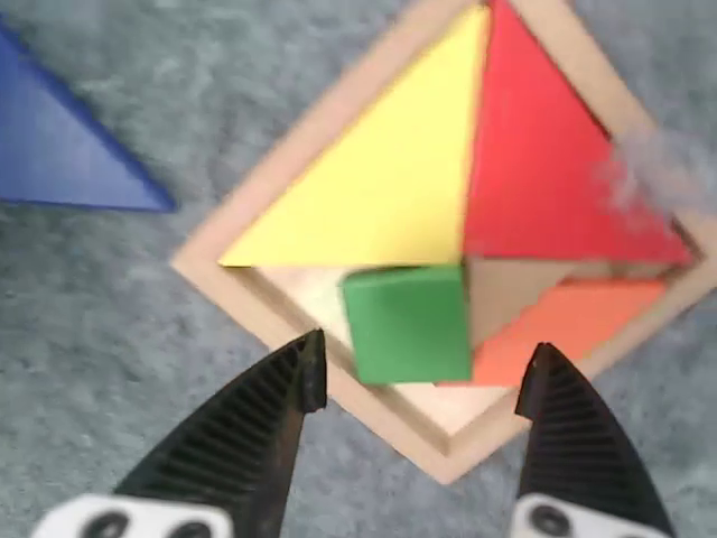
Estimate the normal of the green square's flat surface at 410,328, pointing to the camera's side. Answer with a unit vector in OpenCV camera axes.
(-0.11, 0.32, -0.94)
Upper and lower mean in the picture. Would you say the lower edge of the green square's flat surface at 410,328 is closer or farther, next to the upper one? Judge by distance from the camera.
Farther.
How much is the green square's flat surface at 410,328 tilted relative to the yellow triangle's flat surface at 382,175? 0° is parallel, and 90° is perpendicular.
7 degrees.
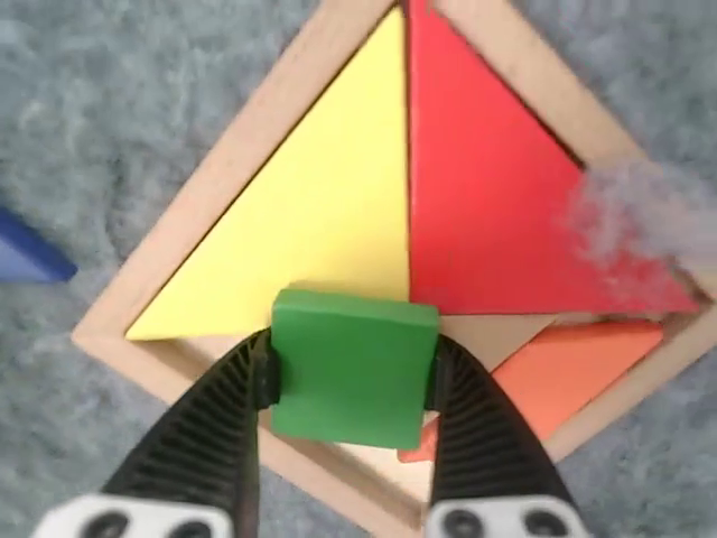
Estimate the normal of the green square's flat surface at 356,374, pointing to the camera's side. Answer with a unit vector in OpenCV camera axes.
(-0.08, 0.43, -0.90)
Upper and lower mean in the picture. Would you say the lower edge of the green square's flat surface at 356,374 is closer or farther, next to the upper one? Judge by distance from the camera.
Farther.
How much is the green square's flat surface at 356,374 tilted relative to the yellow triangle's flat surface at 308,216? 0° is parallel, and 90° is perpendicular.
6 degrees.
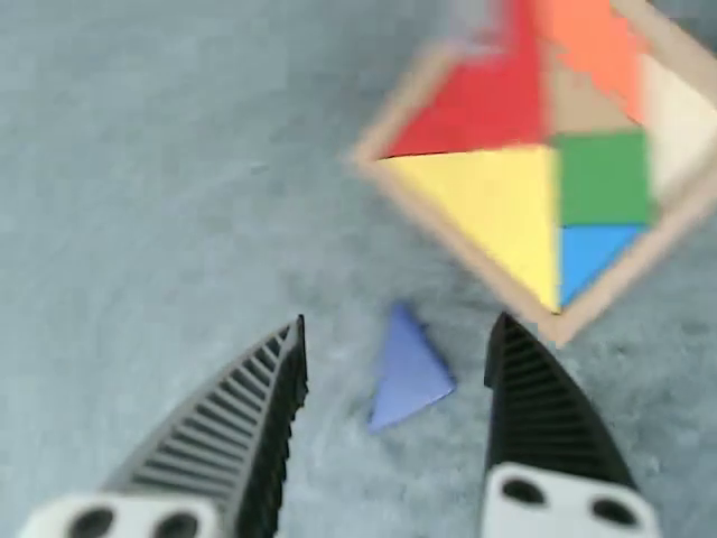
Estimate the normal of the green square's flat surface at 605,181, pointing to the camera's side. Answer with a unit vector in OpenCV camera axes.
(-0.22, 0.12, -0.97)
